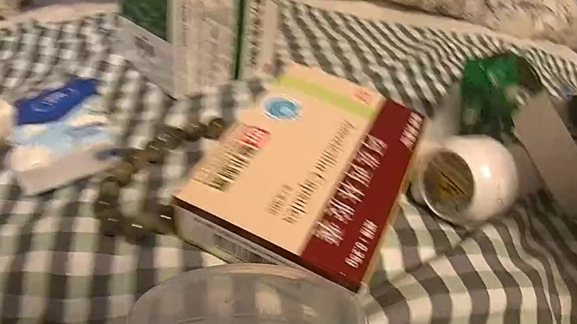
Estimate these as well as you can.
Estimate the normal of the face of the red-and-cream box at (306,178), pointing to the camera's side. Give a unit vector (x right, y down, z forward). [0.11, -0.68, -0.72]
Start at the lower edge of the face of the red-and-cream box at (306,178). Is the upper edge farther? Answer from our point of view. Yes
